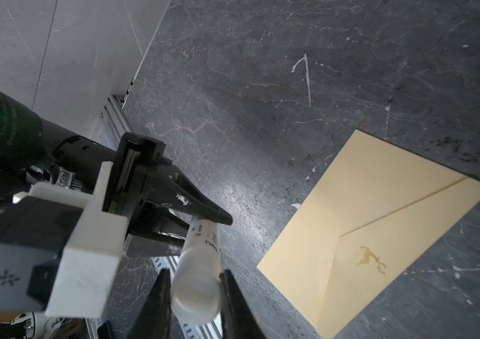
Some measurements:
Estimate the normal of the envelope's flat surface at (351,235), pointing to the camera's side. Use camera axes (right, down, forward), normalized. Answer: x=-0.43, y=-0.03, z=-0.90
